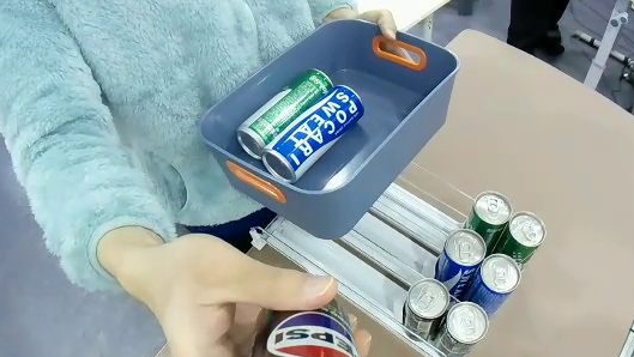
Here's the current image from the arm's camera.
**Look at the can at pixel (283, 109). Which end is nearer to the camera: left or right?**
left

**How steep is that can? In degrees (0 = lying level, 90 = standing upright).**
0 degrees

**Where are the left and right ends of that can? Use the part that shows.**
(241, 146) and (326, 74)

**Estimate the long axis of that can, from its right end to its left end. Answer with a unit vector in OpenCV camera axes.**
x=-0.65, y=0.65, z=-0.39

